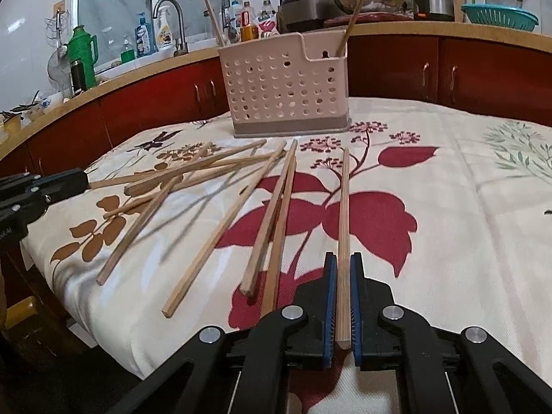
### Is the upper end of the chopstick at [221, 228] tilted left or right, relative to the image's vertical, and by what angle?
right by 35 degrees

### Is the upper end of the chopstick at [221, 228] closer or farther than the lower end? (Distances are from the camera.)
farther

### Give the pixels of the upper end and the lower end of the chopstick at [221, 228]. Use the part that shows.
[286, 143] and [165, 316]

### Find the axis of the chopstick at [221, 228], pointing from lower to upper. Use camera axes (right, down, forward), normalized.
(0.34, -0.59, 0.73)

